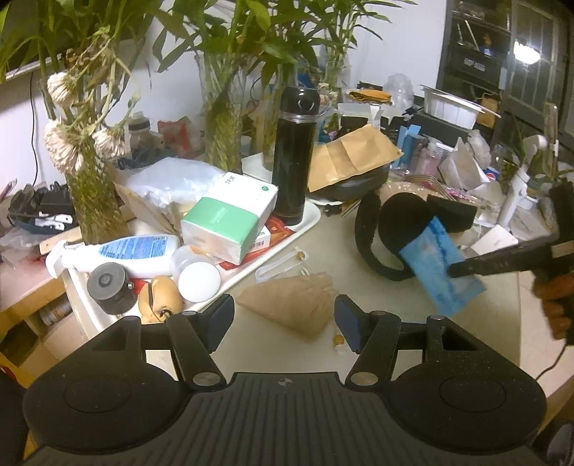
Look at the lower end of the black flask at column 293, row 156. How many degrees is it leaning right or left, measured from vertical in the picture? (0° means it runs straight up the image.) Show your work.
Ends: lower column 286, row 225; upper column 300, row 86
Result: 6° left
